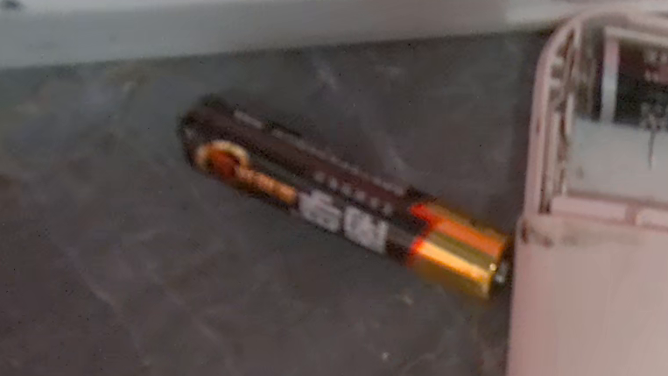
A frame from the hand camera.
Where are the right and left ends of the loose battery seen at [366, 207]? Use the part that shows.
[511, 273] and [178, 122]
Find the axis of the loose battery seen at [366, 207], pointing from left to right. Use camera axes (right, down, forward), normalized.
x=0.83, y=0.32, z=-0.46
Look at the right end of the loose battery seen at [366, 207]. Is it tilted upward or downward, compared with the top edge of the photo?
Down.
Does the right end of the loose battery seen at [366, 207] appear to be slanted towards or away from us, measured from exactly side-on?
Towards.
